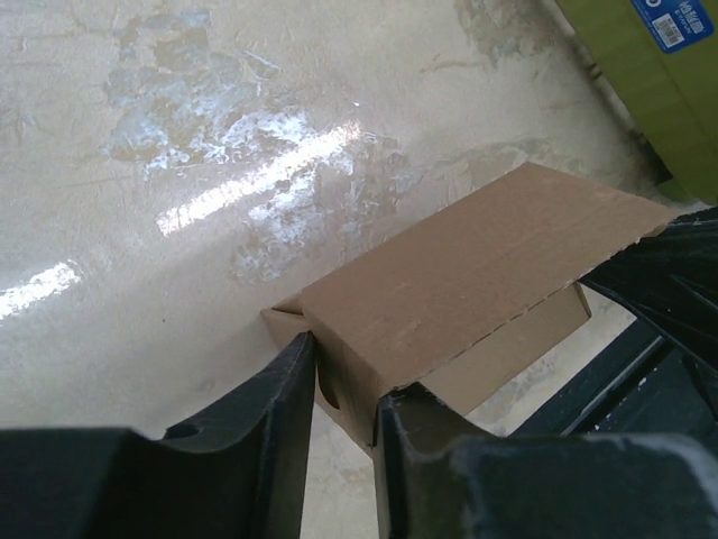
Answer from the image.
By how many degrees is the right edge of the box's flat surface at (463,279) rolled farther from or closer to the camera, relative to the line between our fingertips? Closer by 15 degrees.
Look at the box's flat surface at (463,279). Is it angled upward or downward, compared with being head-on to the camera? Up.
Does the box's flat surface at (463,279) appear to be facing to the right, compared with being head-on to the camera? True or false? False.
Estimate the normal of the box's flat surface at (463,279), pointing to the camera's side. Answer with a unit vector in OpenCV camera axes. [-0.25, -0.79, -0.56]
